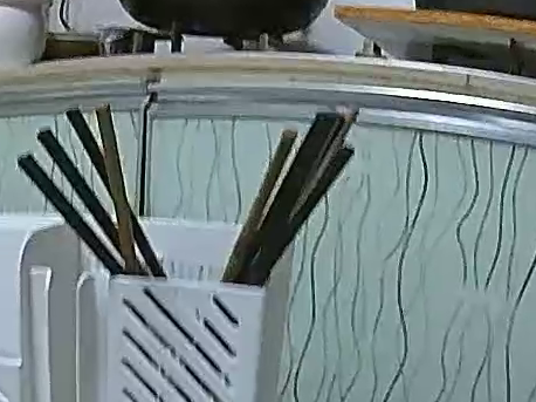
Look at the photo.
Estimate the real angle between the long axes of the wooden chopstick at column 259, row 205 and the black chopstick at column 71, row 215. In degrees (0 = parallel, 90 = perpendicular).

49 degrees

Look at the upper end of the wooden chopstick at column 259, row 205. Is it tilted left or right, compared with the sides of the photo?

Right

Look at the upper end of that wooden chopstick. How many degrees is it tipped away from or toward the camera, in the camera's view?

25 degrees toward the camera

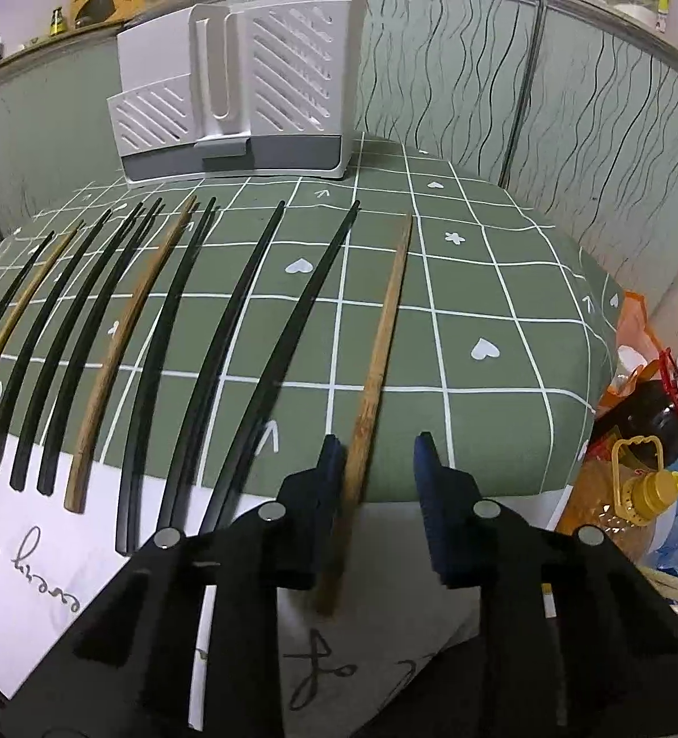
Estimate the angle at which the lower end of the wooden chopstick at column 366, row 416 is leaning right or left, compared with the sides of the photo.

12 degrees left

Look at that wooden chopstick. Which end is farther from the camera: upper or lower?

The upper end

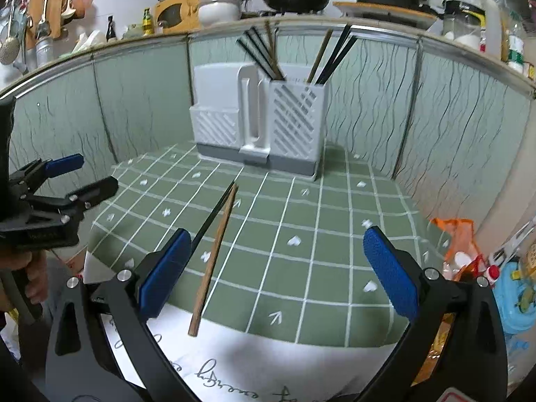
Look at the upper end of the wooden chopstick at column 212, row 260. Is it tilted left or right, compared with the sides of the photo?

Right

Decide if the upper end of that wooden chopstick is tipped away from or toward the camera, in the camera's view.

Away from the camera

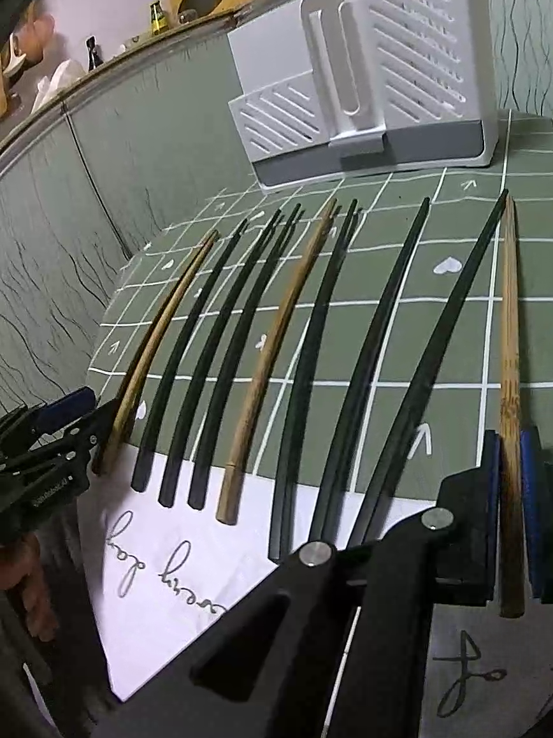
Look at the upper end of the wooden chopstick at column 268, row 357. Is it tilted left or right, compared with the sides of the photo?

Right

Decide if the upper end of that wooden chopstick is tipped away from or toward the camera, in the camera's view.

Away from the camera

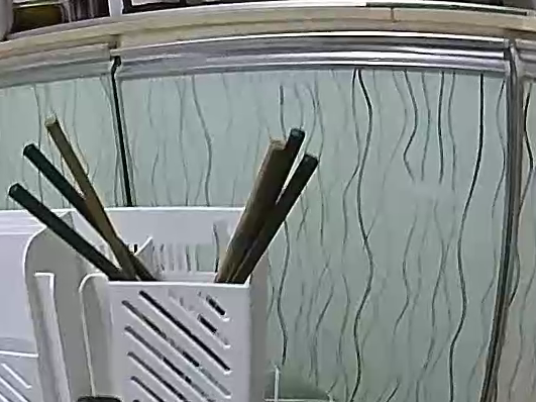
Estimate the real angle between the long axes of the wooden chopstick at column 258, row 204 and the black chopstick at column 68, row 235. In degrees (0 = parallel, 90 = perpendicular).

53 degrees

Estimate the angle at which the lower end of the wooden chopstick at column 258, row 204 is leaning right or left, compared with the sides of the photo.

25 degrees left

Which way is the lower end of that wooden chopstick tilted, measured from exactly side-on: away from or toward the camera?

Away from the camera

